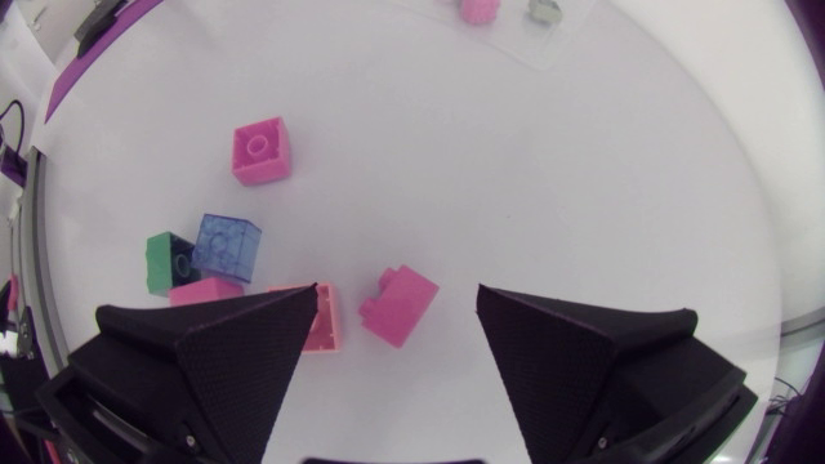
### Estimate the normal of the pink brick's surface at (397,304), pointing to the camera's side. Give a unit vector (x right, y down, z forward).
x=0.09, y=-0.29, z=-0.95

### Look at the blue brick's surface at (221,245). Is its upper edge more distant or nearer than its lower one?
more distant

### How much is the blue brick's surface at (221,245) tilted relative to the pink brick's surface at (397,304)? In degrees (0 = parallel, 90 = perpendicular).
2°

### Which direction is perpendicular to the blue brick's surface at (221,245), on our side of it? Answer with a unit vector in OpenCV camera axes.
x=0.12, y=-0.30, z=-0.95

